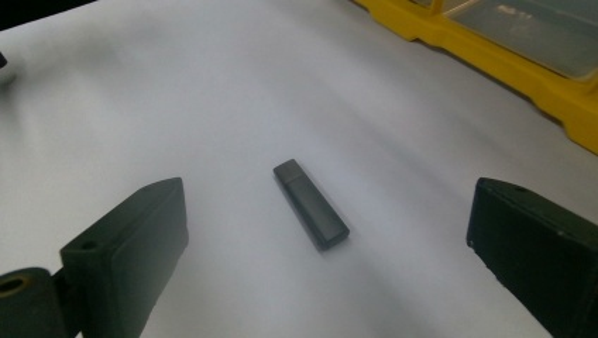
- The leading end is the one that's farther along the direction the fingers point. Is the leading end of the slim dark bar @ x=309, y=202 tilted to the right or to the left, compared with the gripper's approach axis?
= to the left
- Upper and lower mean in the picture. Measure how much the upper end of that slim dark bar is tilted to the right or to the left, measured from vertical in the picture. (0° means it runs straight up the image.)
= to the left by 34°
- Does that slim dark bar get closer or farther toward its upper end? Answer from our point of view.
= farther
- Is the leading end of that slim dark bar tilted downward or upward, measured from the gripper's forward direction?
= upward
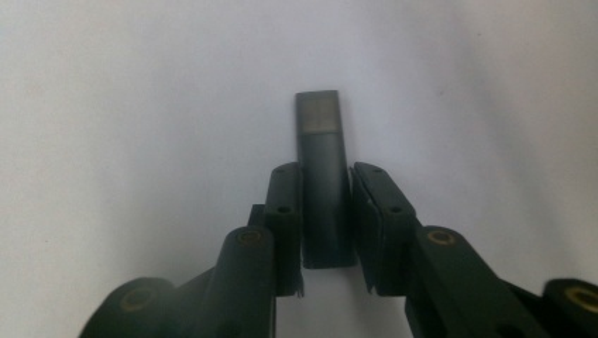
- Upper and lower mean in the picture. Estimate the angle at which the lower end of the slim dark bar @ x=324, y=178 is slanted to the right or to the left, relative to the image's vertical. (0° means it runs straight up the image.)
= to the right by 5°
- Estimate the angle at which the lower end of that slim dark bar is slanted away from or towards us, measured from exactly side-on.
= towards us by 6°
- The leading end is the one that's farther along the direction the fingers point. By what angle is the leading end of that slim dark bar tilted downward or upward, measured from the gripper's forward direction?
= upward by 64°
